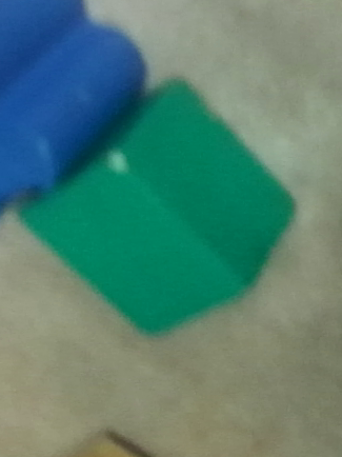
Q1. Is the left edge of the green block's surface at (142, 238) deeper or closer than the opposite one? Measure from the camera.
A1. Deeper

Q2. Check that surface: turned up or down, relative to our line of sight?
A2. Down

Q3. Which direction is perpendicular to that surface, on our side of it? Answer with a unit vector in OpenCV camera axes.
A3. [-0.39, 0.65, -0.66]

